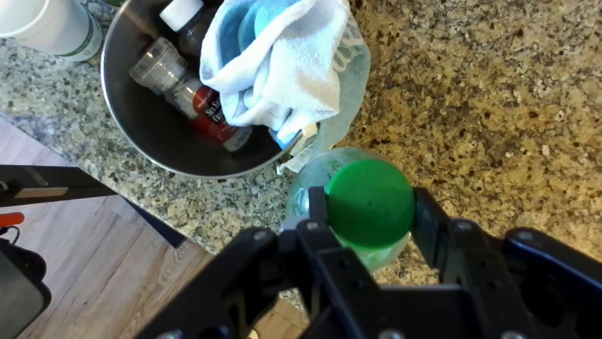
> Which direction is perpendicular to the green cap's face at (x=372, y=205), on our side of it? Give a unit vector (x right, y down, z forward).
[0.05, -0.28, -0.96]
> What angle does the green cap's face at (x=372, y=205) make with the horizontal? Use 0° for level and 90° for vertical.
14°
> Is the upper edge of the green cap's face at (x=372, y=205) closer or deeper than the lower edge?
deeper
